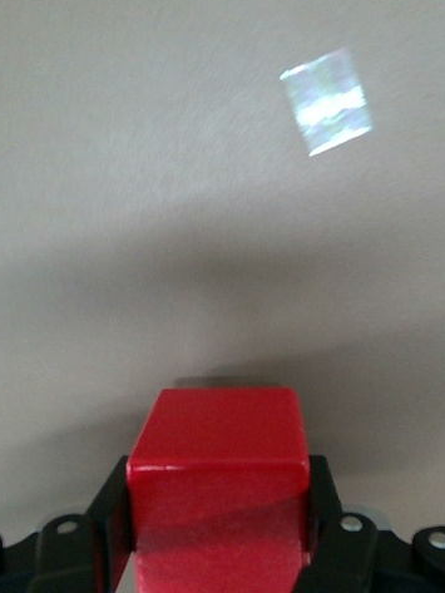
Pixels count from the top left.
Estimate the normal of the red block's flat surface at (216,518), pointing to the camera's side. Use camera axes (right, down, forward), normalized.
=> [-0.07, 0.20, -0.98]
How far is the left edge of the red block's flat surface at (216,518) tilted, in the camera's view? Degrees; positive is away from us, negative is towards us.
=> 5
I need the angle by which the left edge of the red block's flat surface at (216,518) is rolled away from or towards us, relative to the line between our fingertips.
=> 1° away
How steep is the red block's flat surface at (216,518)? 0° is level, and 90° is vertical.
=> 3°
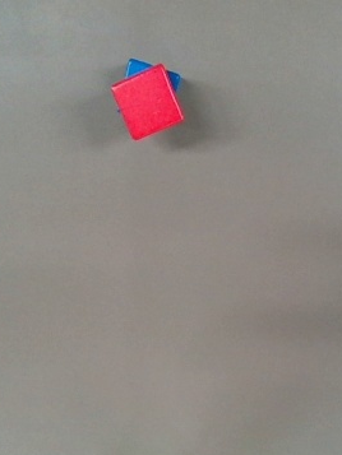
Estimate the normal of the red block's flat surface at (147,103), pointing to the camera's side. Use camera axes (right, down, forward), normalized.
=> [-0.09, 0.34, -0.94]
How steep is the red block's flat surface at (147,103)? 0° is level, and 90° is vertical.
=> 7°
